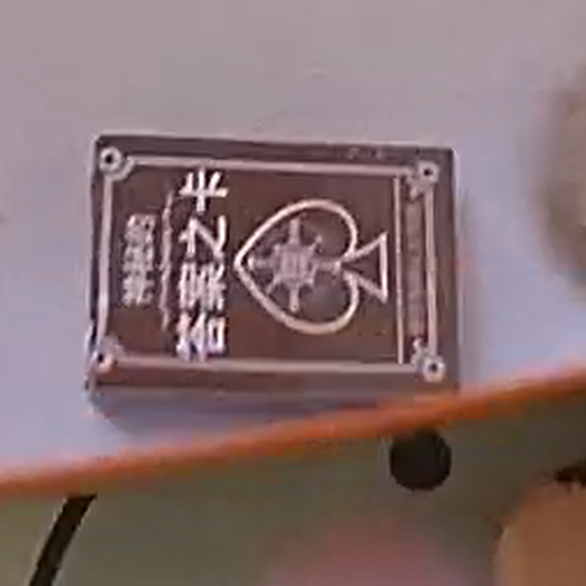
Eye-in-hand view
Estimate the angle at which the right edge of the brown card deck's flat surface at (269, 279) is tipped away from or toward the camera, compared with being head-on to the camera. Toward the camera by 2 degrees.
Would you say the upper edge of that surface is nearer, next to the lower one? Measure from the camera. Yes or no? No.
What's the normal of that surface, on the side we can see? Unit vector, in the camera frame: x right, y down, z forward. [-0.02, -0.23, -0.97]
